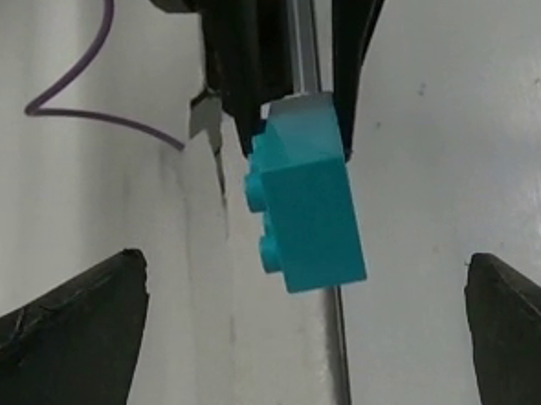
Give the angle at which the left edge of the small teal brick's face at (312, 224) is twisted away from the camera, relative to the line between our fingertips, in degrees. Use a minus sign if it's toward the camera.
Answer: -3
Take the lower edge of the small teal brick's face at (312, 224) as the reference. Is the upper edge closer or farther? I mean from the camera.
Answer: closer
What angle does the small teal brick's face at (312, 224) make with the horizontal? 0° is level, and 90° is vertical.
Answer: 52 degrees
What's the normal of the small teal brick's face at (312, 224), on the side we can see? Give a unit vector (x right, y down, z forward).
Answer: (-0.03, 0.36, -0.93)
